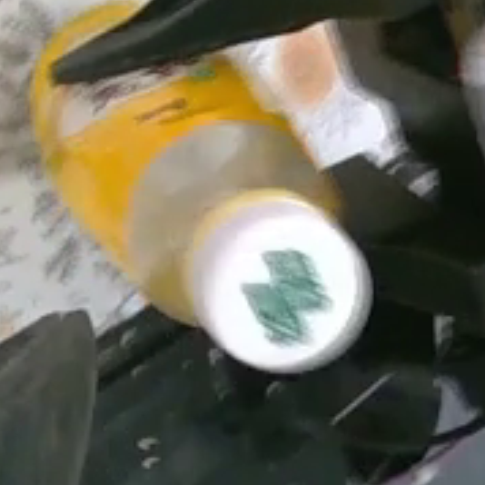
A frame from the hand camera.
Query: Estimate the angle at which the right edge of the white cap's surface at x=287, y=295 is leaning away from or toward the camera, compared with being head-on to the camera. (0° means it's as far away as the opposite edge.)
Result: away by 15 degrees
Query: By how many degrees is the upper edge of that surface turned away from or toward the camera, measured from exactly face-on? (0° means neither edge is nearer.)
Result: toward by 16 degrees
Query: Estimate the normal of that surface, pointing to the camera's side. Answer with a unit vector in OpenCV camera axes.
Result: [0.21, 0.23, -0.95]
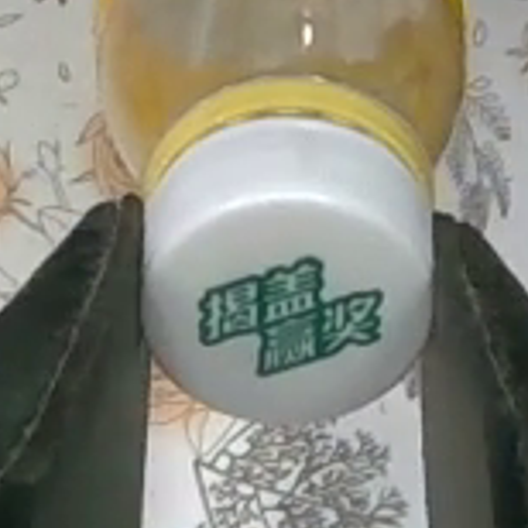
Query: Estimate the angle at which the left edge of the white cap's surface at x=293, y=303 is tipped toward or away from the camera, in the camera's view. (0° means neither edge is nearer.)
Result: toward by 2 degrees
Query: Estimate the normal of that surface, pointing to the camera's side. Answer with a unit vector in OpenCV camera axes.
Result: [0.02, 0.51, -0.86]
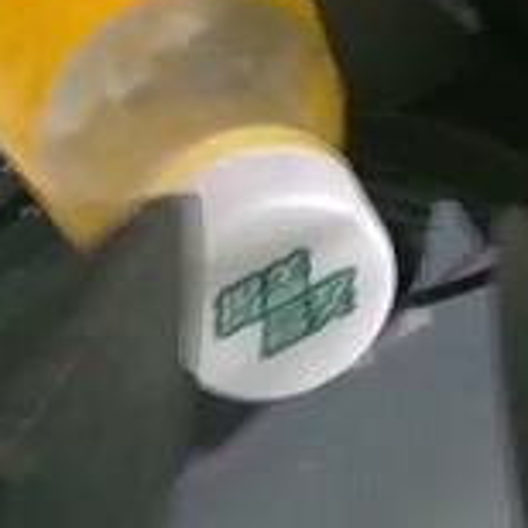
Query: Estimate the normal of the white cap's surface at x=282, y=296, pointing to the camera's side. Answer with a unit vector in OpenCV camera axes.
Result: [0.28, 0.47, -0.83]
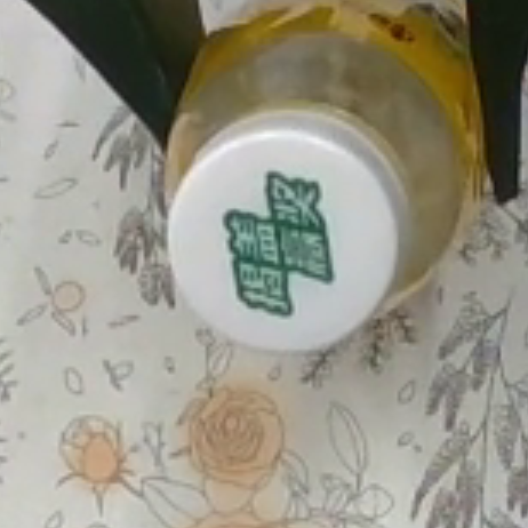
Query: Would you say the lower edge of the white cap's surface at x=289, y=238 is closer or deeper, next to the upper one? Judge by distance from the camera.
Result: deeper
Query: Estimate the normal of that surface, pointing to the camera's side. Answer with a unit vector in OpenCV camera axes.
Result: [-0.17, 0.24, -0.95]
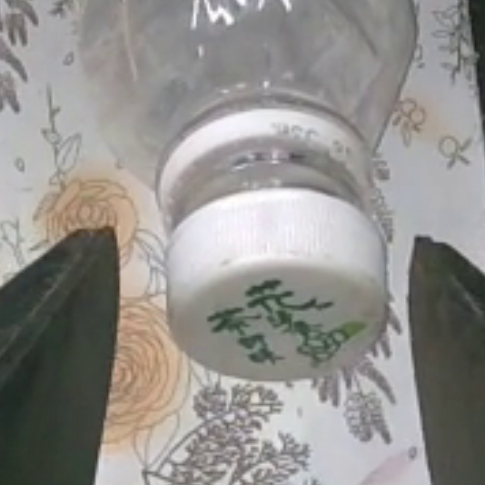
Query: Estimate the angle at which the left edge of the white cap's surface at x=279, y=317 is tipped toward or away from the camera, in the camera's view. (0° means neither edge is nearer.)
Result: toward by 5 degrees
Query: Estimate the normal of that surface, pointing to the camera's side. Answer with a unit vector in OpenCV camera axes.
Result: [0.04, 0.73, -0.68]
